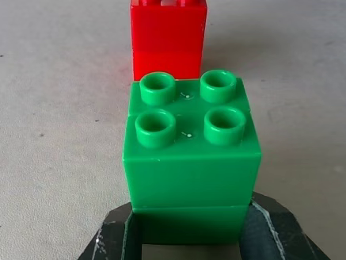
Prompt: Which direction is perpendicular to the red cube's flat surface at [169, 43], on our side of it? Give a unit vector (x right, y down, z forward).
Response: x=-0.01, y=0.62, z=-0.79

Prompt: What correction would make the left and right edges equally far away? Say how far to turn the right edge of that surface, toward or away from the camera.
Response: Turn it 1 degree away from the camera

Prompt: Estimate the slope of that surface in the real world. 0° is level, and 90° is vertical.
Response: 87 degrees

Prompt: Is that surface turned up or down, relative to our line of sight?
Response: Down

